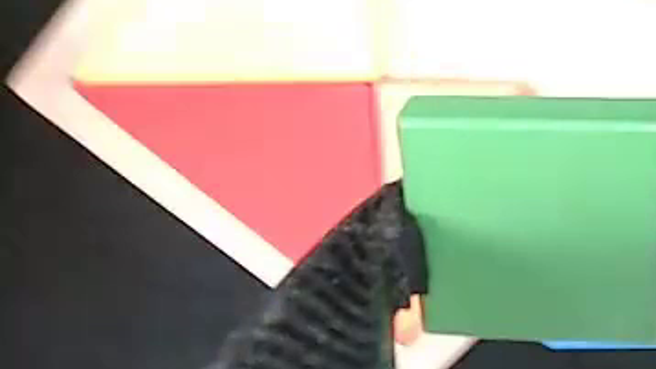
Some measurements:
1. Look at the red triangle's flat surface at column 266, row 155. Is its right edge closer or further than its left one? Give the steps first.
Normal (right, down, forward): [-0.18, 0.47, -0.86]
Result: closer
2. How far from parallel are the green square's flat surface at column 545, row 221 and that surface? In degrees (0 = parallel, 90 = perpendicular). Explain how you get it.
Normal (right, down, forward): [-0.36, 0.43, -0.83]
Other normal: [-0.18, 0.47, -0.86]
Result: 11 degrees
